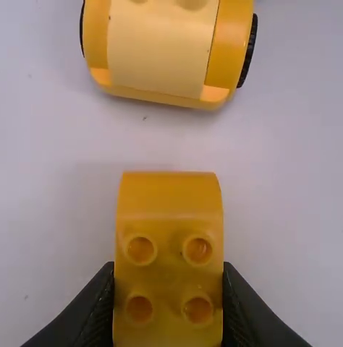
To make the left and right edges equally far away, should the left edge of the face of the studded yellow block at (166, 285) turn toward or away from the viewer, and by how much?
Turn it toward the viewer by 1 degree.
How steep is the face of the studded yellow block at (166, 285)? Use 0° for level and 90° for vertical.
2 degrees.
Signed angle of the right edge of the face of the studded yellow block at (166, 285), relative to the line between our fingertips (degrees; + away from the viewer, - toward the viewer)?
-1
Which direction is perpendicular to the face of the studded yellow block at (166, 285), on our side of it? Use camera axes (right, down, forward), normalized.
(0.00, -0.09, -1.00)
